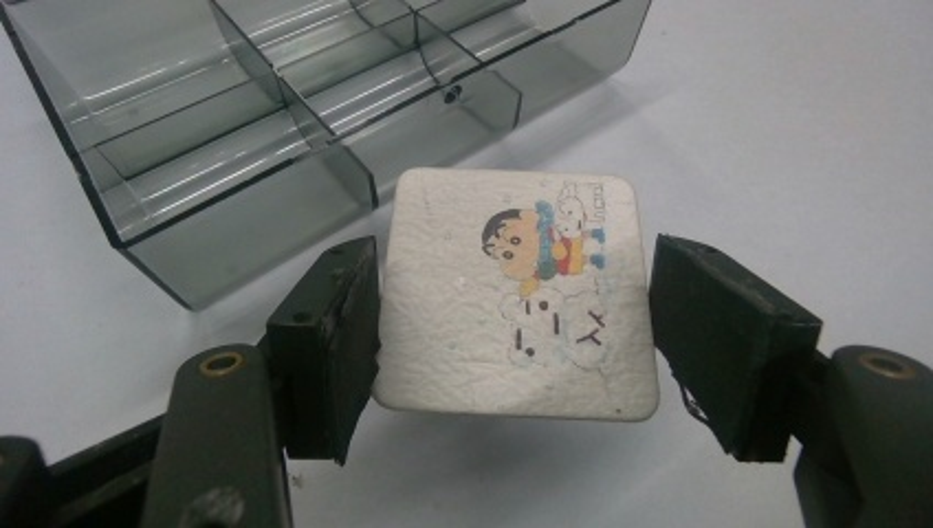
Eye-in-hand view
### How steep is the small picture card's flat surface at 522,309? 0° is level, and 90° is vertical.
8°

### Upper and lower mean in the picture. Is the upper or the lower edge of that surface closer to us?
Lower

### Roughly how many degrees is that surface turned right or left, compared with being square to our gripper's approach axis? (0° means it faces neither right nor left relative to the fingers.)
0°

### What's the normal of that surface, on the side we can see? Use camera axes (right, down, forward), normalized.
[0.00, -0.40, -0.92]

